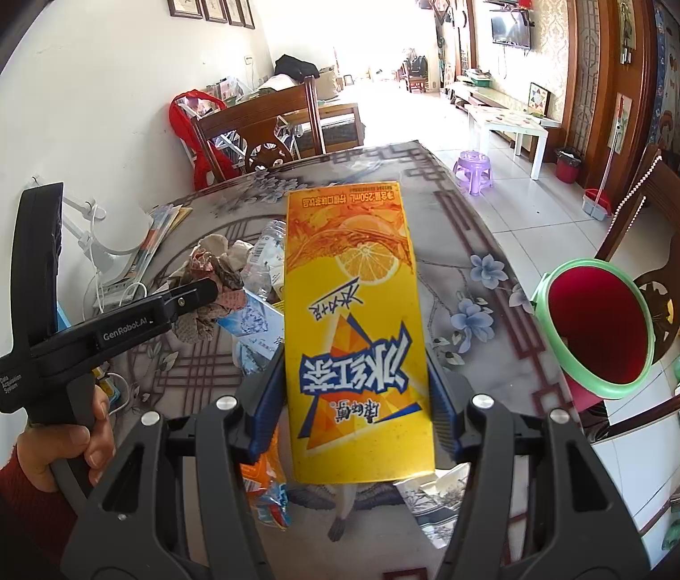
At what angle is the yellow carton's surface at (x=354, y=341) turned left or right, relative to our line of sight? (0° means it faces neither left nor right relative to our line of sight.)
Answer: left by 3 degrees
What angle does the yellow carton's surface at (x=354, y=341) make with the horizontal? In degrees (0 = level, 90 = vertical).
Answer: 21 degrees
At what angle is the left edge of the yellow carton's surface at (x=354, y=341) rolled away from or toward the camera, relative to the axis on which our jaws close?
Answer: away by 3 degrees
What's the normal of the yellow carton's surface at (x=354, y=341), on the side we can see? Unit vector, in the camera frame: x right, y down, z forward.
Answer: [-0.10, -0.30, -0.95]
